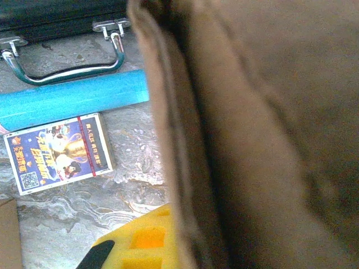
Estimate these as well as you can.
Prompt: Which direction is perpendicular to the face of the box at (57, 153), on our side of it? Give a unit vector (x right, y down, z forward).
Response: (0.13, 0.00, -0.99)

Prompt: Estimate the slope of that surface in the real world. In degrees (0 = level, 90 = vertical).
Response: 1°

